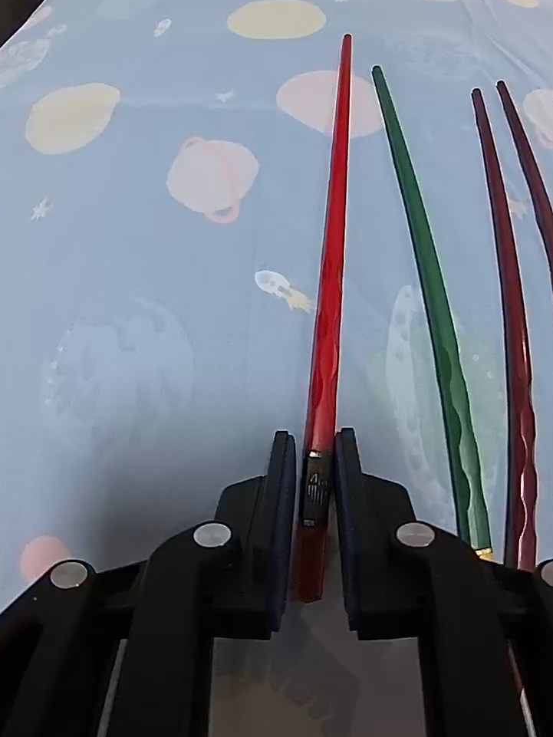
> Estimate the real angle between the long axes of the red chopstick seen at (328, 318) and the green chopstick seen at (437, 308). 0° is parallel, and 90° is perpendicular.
9°
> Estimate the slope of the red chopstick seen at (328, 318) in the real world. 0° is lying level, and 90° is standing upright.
1°
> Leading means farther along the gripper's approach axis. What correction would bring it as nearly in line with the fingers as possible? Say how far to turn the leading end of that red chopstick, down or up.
turn it down by 49°
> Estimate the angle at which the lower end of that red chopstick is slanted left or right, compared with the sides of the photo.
left by 4°
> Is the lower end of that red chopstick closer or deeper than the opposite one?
closer
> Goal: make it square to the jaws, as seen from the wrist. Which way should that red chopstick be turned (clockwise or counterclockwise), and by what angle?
turn it counterclockwise by 6°
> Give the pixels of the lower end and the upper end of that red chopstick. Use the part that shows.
(305, 602) and (347, 34)
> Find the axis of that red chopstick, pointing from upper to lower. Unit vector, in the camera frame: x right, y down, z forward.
x=-0.11, y=0.93, z=-0.34
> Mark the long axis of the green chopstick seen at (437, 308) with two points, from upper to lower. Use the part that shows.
(374, 67) and (476, 553)
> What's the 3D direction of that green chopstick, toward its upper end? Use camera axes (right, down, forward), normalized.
x=-0.05, y=-0.94, z=0.34
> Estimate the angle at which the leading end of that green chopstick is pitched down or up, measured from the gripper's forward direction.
up by 50°
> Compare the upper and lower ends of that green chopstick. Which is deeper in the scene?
upper
